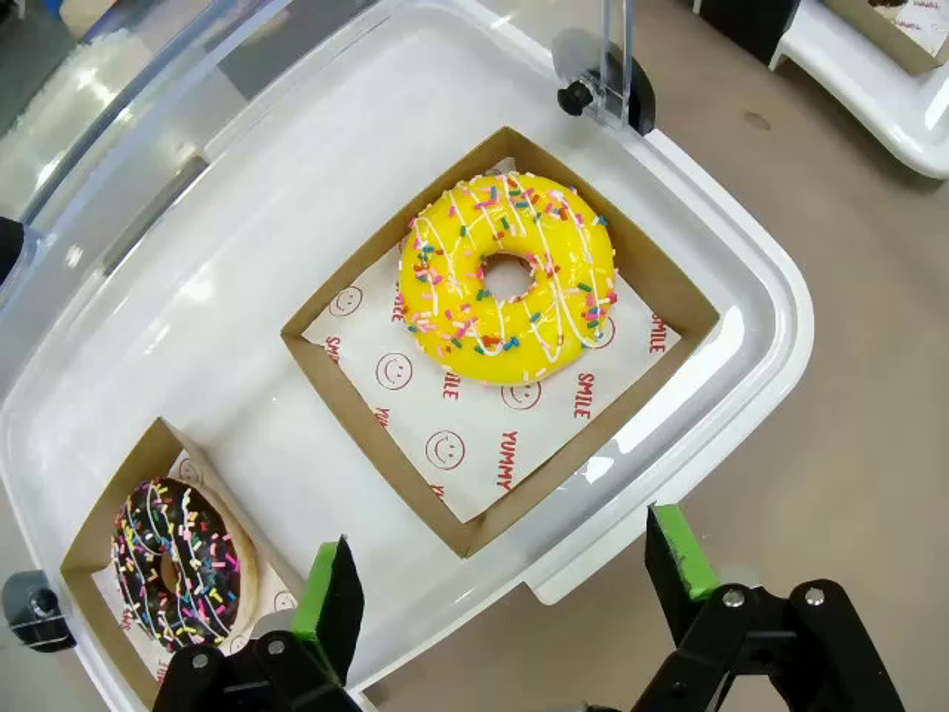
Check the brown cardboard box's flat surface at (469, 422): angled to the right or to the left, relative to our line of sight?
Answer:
Left.
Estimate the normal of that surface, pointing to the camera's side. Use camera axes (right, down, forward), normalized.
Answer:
(-0.17, -0.15, -0.97)
